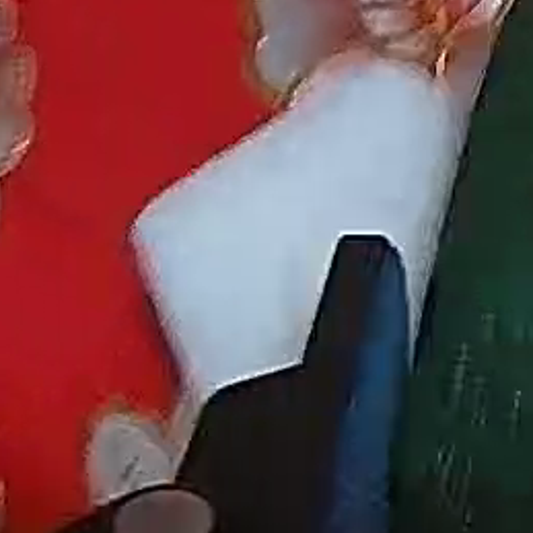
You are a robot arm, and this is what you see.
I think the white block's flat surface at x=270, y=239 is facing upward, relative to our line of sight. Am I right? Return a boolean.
True

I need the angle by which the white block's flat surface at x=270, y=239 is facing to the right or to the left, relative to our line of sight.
Left by 31°

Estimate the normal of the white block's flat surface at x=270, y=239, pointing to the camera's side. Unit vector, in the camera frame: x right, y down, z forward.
(-0.51, -0.15, -0.85)

